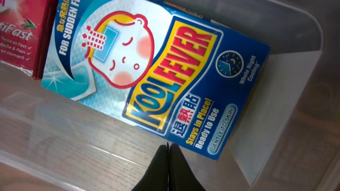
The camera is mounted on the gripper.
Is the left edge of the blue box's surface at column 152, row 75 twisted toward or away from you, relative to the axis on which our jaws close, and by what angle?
7 degrees away from me

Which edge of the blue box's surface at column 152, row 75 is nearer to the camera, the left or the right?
The right edge

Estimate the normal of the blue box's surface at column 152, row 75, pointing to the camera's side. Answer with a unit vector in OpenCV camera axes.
(-0.11, 0.14, -0.98)

